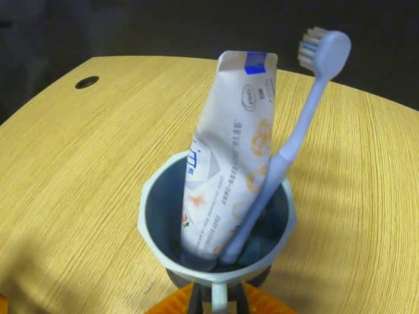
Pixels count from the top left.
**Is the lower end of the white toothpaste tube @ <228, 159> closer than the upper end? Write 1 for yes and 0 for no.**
0

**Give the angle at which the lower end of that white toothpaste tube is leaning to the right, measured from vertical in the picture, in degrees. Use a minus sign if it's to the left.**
-15

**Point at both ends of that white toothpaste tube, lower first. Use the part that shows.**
<197, 269> and <257, 50>

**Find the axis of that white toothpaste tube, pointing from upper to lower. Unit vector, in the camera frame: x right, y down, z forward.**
x=-0.19, y=0.93, z=0.32

